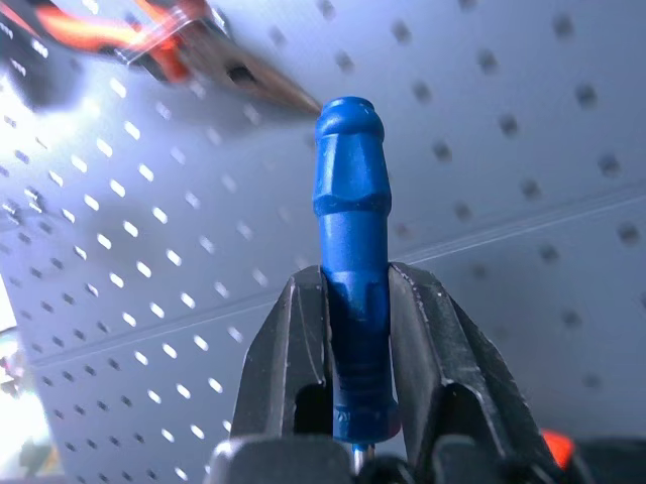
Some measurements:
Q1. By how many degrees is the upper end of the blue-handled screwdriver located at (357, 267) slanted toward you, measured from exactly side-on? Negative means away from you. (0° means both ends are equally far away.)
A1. -3

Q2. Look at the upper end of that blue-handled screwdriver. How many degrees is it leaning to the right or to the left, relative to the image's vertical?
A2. 3° left.

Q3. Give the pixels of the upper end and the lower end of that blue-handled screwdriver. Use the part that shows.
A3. (347, 96) and (366, 446)

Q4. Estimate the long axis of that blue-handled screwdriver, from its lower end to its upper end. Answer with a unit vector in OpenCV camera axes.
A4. x=-0.05, y=-0.99, z=0.12

